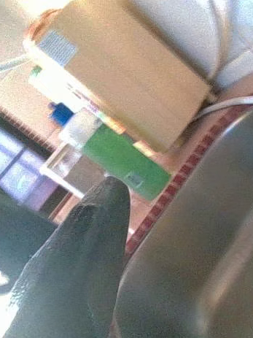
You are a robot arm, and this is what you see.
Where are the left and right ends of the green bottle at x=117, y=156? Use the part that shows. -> x=69, y=118 and x=161, y=191
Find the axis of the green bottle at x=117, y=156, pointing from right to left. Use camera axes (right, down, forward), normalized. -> x=-0.78, y=-0.62, z=-0.11
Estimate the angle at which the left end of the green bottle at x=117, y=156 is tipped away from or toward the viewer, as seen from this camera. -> 4 degrees toward.
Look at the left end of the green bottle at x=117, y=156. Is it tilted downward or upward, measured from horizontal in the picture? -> Up.
